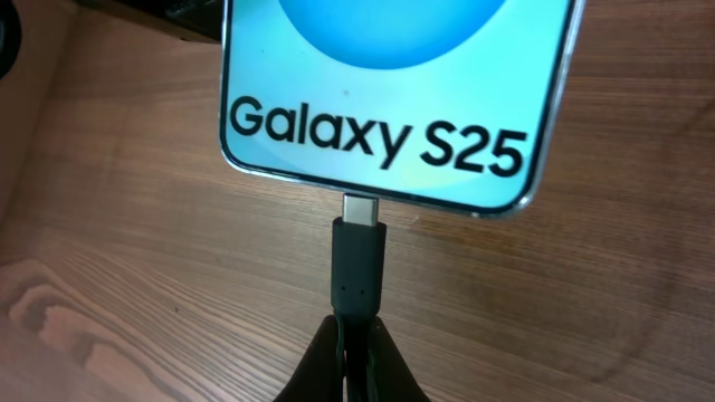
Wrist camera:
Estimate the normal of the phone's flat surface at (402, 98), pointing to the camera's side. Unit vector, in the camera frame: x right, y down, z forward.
x=-0.24, y=0.16, z=-0.96
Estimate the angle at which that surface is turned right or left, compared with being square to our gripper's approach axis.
14° left
